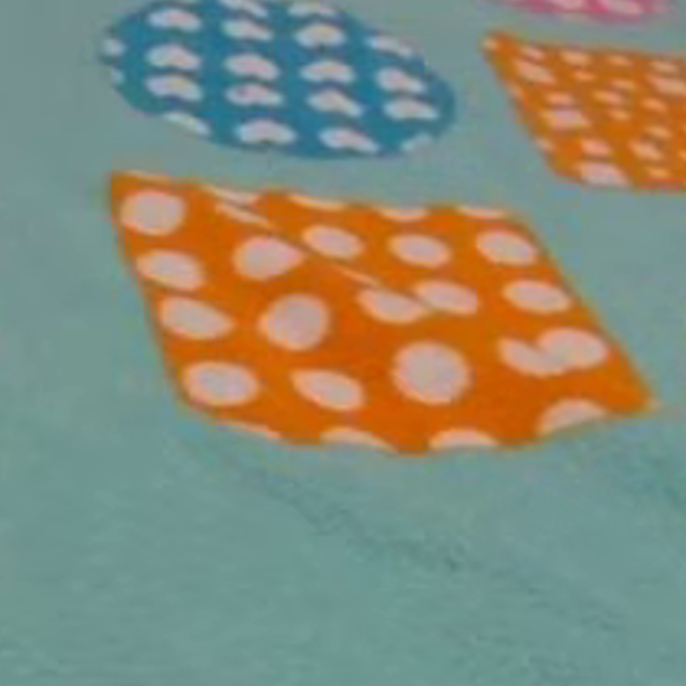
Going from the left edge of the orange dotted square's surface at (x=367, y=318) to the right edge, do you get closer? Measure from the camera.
No.

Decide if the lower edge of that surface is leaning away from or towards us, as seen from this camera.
Towards.

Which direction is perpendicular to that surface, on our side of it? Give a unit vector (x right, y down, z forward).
[0.20, -0.85, -0.49]

